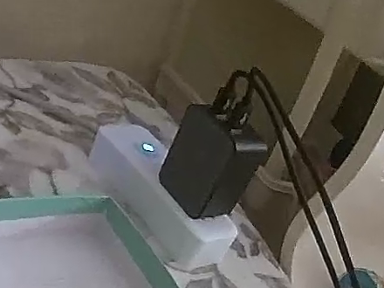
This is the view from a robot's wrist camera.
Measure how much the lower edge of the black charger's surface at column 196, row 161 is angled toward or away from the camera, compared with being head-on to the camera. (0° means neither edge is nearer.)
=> 8 deg away
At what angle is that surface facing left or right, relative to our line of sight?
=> 38 deg left
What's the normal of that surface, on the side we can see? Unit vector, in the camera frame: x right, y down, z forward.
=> (-0.62, 0.09, -0.78)
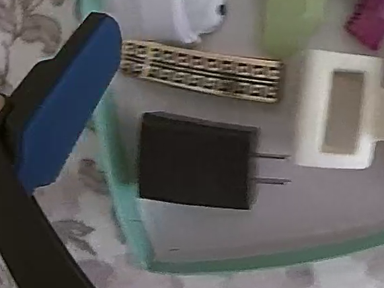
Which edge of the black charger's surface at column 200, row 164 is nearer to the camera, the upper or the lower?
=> Upper
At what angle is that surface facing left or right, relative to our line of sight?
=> 14 deg left
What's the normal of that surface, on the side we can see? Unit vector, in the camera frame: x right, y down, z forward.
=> (-0.26, 0.13, -0.96)
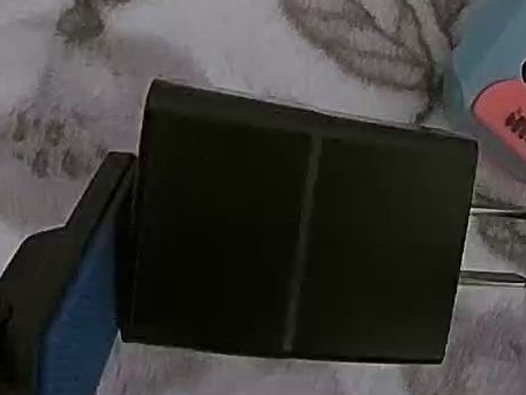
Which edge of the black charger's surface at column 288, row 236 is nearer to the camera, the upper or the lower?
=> Upper
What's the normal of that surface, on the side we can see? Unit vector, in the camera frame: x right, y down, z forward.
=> (0.05, 0.20, -0.98)
